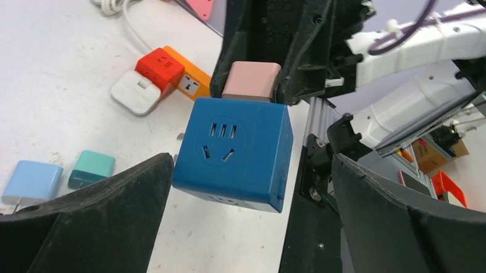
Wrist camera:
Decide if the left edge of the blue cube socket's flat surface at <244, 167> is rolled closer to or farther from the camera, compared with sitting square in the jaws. Farther from the camera
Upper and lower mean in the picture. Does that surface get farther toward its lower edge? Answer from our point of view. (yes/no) No
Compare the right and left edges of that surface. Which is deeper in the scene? The left edge
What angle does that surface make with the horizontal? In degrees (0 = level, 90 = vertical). 47°
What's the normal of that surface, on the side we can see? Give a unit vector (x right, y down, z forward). x=-0.23, y=-0.37, z=-0.90
